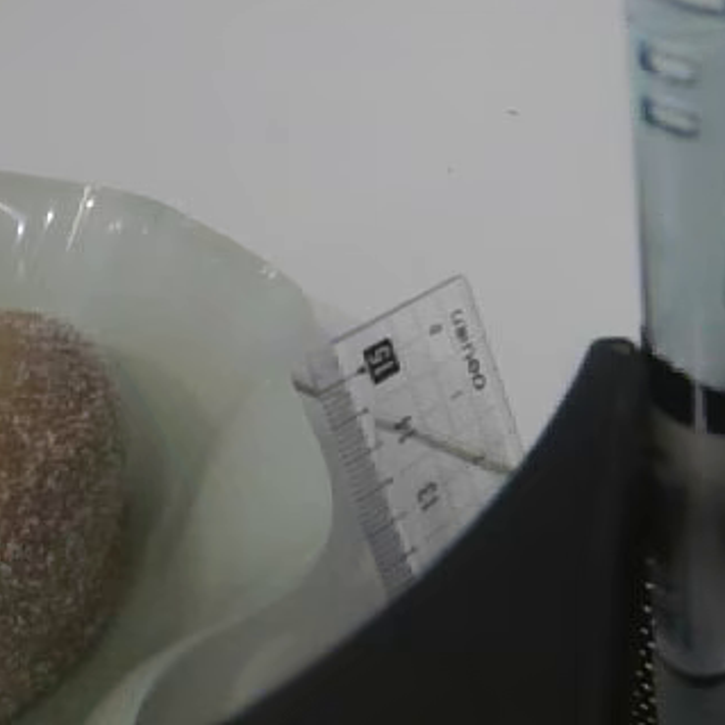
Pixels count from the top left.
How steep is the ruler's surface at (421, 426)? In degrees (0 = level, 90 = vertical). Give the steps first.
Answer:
Normal (right, down, forward): (0.64, -0.05, -0.76)
Up: (-0.09, -0.73, -0.68)
Result: 60°
